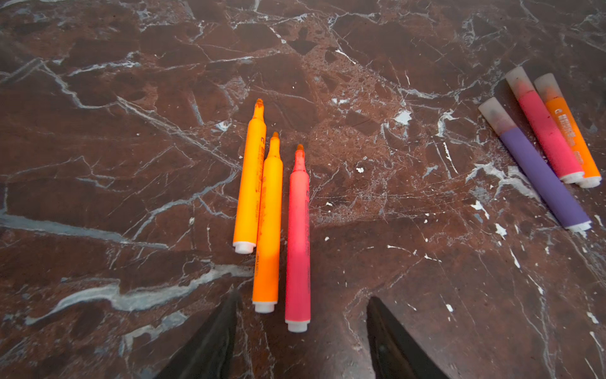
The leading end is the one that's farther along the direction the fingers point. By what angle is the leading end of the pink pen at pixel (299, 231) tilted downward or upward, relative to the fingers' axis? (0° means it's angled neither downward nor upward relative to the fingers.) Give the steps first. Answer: Ends: upper (300, 144); lower (297, 332)
Axis, lower to upper (right, down, forward): [0.01, -0.93, 0.38]
Fingers: [-0.02, -0.45, 0.89]
Result: 41 deg up
